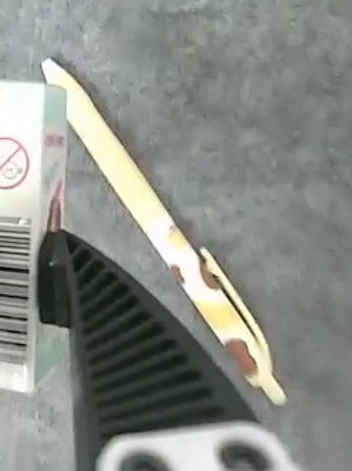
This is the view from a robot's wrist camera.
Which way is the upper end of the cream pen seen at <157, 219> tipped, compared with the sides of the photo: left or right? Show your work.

Ends: upper <43, 61>; lower <287, 401>
Result: left

